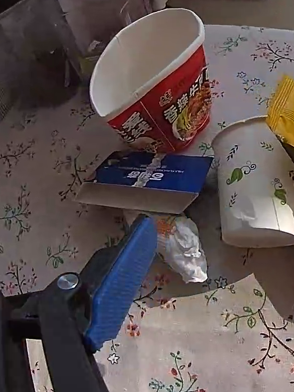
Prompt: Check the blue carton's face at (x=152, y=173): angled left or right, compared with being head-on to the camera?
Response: left

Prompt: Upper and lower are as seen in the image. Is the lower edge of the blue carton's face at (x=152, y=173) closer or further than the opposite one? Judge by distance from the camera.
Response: closer

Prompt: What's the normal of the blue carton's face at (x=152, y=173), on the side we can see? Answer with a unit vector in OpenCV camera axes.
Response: [-0.14, -0.83, -0.53]

